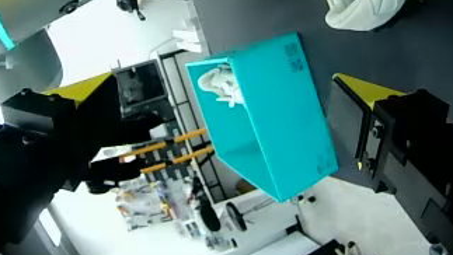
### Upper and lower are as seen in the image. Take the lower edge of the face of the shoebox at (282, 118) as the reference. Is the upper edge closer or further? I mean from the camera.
Closer

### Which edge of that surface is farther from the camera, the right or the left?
Right

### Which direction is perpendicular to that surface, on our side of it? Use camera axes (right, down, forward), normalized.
(0.35, 0.17, -0.92)

